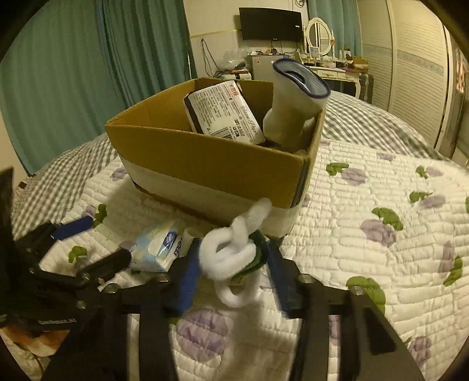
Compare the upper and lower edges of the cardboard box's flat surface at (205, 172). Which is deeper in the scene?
Lower

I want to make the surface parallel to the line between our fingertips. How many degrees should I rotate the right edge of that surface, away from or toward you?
Turn it away from me by 25 degrees

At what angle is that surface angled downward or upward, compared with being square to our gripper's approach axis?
Down by 32 degrees

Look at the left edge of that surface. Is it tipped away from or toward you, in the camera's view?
Away

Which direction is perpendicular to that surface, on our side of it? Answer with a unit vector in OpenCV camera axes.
(-0.43, 0.63, -0.65)

